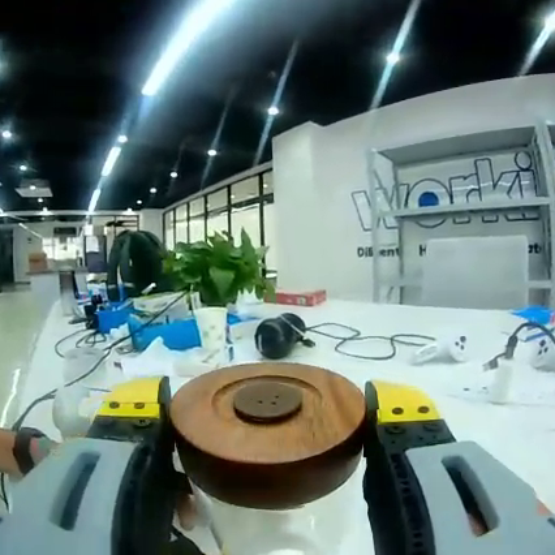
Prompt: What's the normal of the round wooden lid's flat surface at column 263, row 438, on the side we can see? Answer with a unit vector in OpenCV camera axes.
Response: [0.00, -0.98, -0.20]

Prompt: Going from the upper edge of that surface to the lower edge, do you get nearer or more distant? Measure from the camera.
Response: Nearer.

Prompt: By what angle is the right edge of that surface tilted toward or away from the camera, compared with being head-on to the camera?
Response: 2 deg toward.

